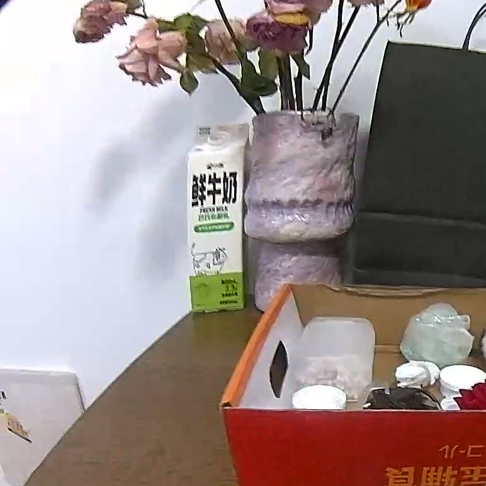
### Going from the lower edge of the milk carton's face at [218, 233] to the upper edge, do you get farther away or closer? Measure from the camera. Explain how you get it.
Normal (right, down, forward): (-0.14, 0.17, -0.97)
Result: Closer.

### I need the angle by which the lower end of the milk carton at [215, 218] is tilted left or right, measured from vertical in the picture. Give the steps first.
Ends: lower [220, 312]; upper [218, 125]
Result: 1° right.

